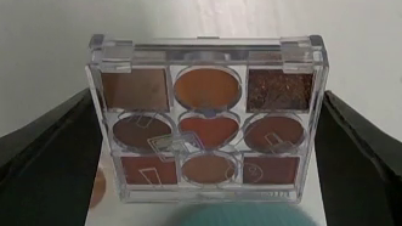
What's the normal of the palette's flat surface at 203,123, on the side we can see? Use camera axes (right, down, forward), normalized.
[-0.04, 0.72, -0.70]

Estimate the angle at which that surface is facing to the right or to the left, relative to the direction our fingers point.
1° right

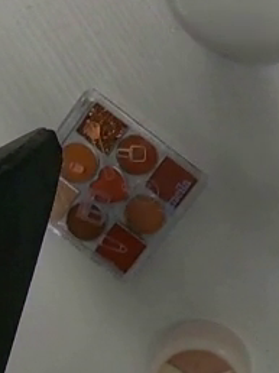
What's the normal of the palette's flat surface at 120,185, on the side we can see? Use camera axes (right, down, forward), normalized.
[-0.22, 0.26, -0.94]

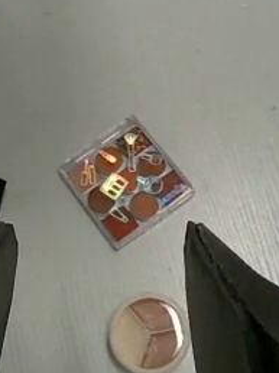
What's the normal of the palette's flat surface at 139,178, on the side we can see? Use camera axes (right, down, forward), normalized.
[-0.04, -0.36, -0.93]

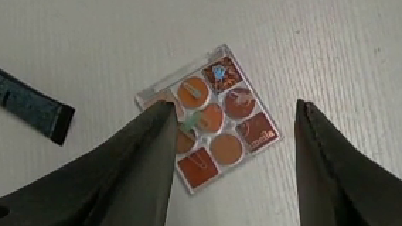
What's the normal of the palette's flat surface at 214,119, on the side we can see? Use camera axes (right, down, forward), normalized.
[-0.07, -0.17, -0.98]

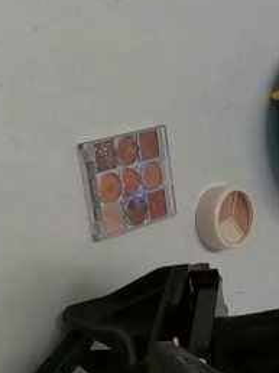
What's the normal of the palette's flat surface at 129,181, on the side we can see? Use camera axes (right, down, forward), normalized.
[0.67, -0.04, -0.74]

